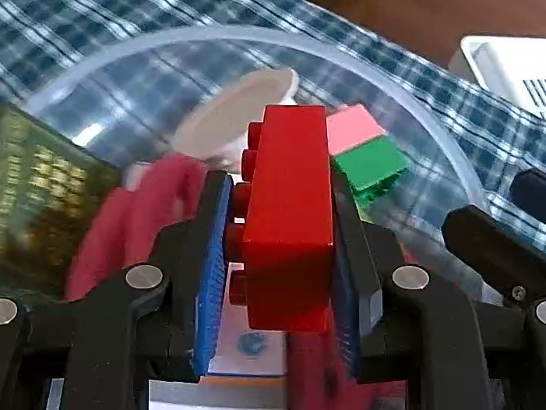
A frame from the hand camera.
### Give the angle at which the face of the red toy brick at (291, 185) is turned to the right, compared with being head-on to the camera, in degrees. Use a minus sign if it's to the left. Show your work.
Normal (right, down, forward): x=-0.03, y=-0.76, z=-0.65
Result: 0

